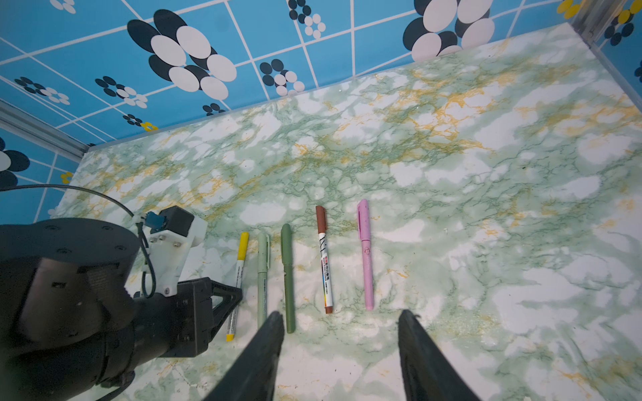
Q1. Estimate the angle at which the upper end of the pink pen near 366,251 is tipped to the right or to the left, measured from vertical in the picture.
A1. 4° left

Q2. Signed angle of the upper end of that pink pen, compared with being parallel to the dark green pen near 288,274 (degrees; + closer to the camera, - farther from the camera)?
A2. 0

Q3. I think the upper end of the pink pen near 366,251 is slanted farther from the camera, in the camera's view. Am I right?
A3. yep

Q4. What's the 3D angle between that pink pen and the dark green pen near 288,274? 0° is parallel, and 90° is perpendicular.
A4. 8°

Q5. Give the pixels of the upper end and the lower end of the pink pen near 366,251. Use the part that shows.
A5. 362,199 and 370,310

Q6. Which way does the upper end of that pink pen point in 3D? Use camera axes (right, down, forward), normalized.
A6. [0.01, -0.92, 0.39]

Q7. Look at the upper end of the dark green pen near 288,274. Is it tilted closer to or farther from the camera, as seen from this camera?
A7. farther

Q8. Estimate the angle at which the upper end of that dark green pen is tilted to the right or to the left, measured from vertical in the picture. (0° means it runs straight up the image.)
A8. 3° left

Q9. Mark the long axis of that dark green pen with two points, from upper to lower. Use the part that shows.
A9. 285,223 and 291,333

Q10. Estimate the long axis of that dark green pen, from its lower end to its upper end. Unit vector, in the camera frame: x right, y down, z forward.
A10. [-0.12, -0.90, 0.42]

